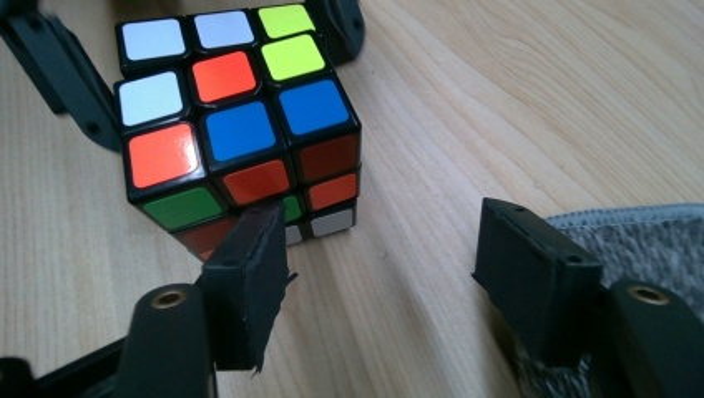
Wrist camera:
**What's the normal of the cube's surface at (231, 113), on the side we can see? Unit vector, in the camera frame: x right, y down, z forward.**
(0.01, -0.45, -0.89)

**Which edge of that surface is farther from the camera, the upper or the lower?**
The upper edge

